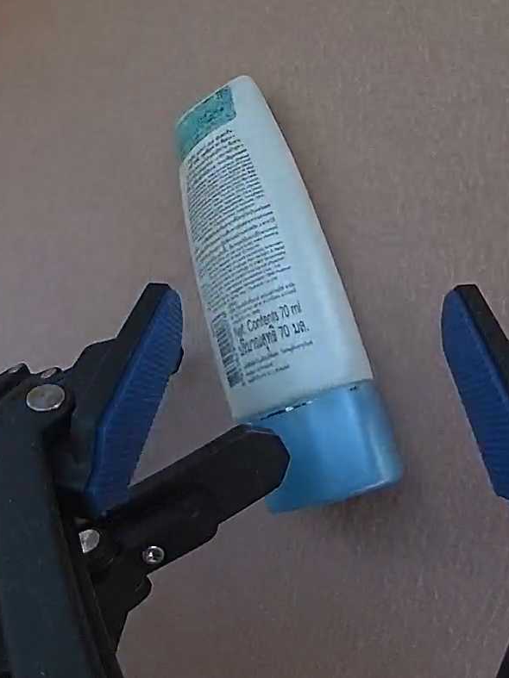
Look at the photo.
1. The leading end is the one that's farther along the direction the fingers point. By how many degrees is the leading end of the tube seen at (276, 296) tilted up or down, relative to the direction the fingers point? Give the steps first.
Ends: upper (207, 87); lower (354, 500)
Axis, lower to upper (right, down, forward): x=-0.30, y=-0.92, z=0.26
Fingers: x=0.09, y=-0.56, z=0.82
Result: Up by 41 deg
